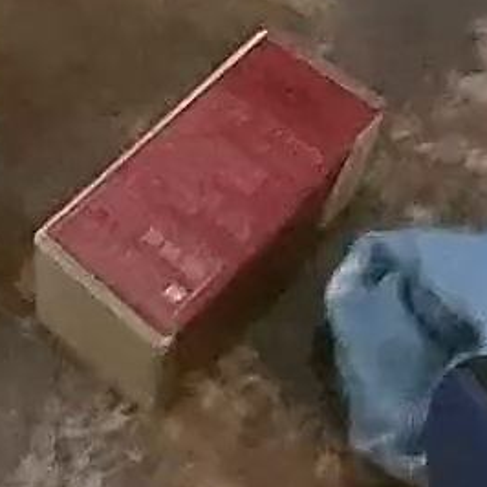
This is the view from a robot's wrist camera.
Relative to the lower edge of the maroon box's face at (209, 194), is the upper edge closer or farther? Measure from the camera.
Farther
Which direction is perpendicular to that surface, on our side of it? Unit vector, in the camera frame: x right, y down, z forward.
x=0.13, y=-0.54, z=-0.83
